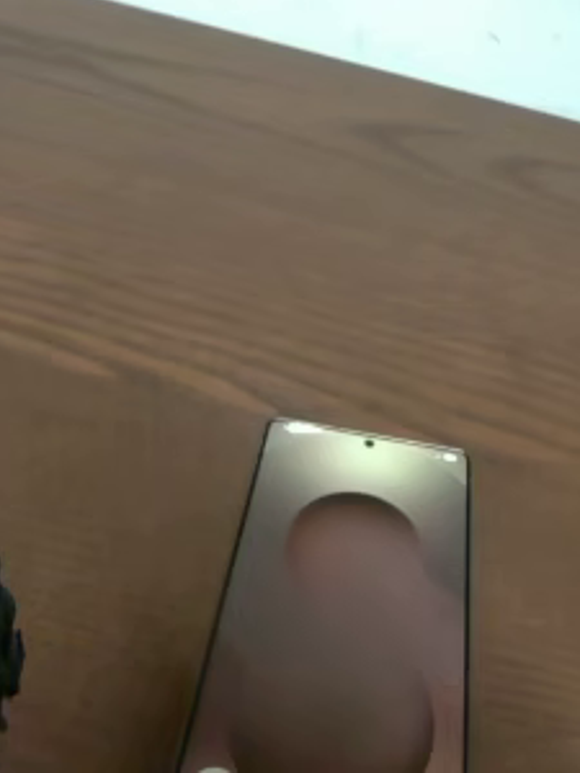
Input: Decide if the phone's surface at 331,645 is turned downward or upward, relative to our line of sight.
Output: Up
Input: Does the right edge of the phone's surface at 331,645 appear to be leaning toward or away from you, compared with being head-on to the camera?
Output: Away
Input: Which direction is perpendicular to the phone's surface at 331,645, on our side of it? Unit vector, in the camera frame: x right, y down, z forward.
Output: x=0.13, y=-0.70, z=-0.70
